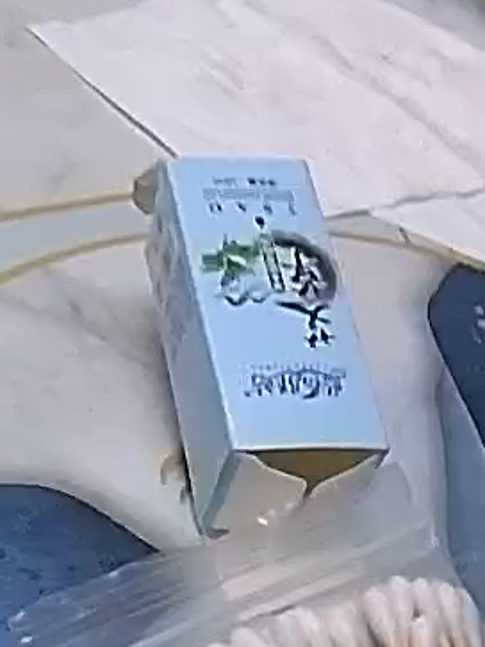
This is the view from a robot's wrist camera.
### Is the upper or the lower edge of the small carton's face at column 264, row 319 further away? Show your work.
Normal (right, down, forward): [0.12, -0.61, -0.79]
Result: Upper.

